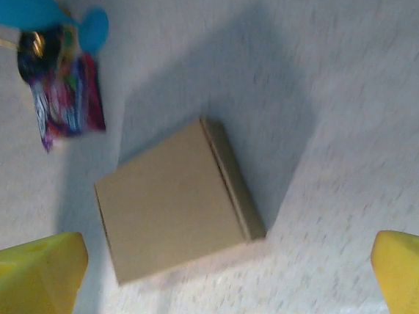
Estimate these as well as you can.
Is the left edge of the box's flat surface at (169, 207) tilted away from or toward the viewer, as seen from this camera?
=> away
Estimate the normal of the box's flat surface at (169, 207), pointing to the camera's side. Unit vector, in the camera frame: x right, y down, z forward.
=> x=-0.53, y=0.00, z=-0.85
